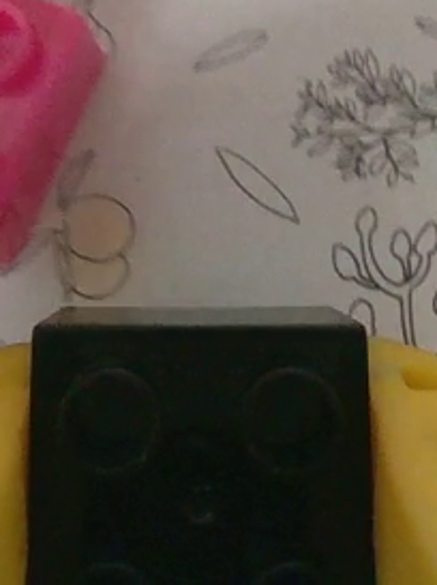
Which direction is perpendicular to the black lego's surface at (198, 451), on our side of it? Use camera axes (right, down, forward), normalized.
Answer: x=0.02, y=0.07, z=-1.00
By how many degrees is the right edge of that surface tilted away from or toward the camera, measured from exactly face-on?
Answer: 0 degrees
